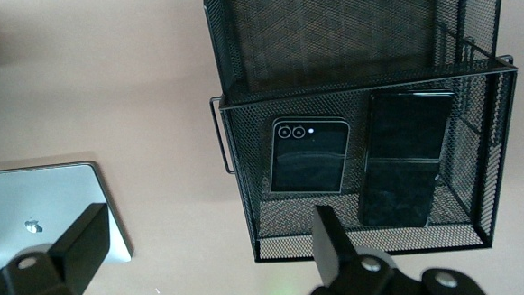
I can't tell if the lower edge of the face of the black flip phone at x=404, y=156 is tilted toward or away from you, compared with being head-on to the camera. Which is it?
away from me
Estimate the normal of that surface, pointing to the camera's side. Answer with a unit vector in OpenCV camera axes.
(-0.06, 0.56, -0.83)
